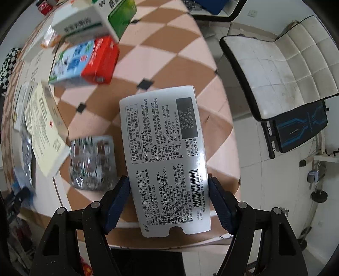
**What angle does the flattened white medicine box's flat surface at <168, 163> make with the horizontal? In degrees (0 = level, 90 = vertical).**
3 degrees

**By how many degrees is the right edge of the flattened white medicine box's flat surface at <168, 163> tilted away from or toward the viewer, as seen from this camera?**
0 degrees

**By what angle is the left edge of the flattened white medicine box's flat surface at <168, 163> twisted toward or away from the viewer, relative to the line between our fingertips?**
0 degrees

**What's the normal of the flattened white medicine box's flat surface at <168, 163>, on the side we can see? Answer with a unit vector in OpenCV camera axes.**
x=0.00, y=-0.04, z=-1.00

